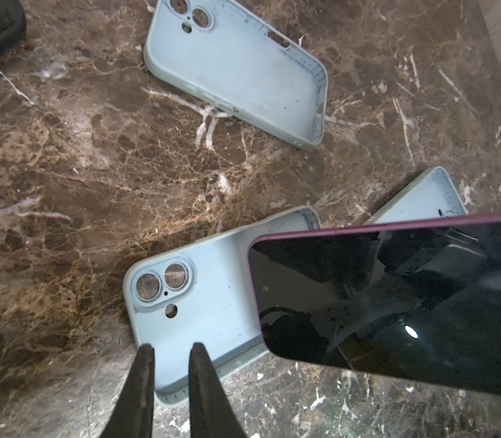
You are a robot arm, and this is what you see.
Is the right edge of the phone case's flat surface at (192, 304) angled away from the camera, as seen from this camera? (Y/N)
Y
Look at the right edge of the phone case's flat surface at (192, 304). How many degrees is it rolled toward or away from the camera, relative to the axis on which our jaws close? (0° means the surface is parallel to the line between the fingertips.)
away from the camera by 19°
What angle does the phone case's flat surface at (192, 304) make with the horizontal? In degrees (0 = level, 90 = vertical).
1°
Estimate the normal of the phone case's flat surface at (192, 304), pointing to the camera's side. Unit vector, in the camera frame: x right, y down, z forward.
(0.61, -0.11, -0.79)
